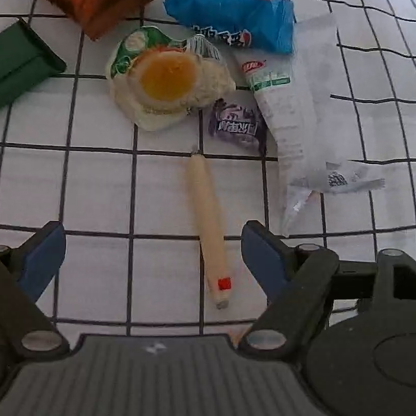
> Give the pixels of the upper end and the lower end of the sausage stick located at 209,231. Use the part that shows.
193,153 and 223,308
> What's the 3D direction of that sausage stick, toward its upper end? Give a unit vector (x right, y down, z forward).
(-0.20, -0.97, 0.17)
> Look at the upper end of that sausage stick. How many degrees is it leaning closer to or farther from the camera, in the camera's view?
6° farther from the camera.
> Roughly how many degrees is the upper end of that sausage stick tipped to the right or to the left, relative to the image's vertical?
11° to the left.
